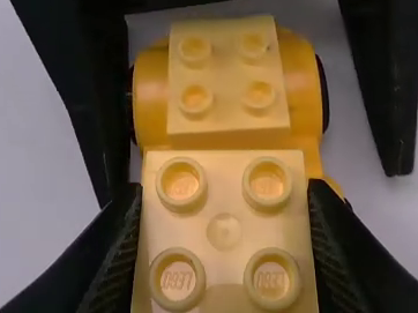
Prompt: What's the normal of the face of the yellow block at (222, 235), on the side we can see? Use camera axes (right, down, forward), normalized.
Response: [-0.05, -0.31, -0.95]

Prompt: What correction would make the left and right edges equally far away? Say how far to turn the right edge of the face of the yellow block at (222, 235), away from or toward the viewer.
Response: Turn it 1° away from the viewer.

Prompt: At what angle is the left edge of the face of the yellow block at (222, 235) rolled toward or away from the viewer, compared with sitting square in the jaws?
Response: 0°.

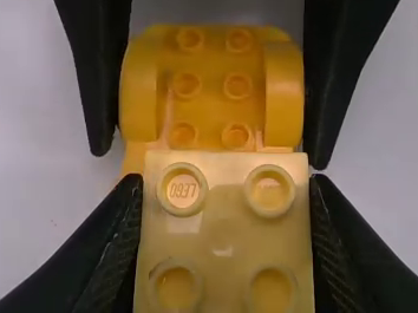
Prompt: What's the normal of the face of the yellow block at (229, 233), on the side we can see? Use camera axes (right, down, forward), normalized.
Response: [0.00, -0.11, -0.99]

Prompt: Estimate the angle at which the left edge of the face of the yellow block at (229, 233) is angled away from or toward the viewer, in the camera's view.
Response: 2° toward.

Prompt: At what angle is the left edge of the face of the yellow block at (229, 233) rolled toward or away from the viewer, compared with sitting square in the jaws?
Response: 2° toward.

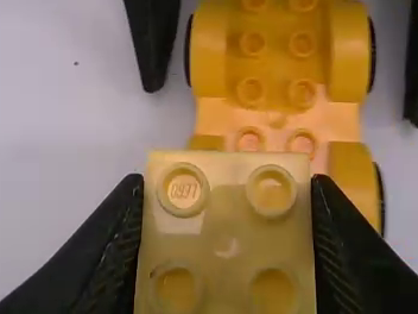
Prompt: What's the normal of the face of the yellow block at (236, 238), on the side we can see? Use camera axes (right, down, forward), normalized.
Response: [-0.02, 0.03, -1.00]

